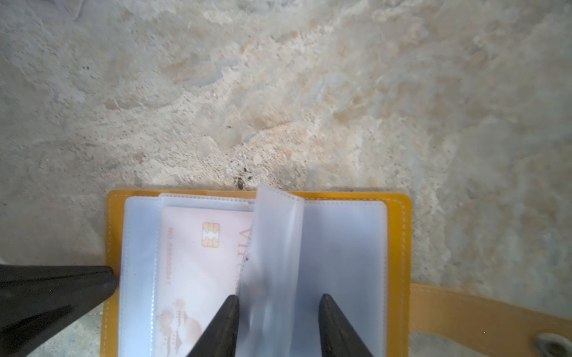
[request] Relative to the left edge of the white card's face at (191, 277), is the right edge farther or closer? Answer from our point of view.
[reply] Closer
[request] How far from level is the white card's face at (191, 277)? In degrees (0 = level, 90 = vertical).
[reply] 2°
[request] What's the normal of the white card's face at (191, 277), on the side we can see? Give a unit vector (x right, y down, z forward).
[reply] (-0.09, -0.10, -0.99)
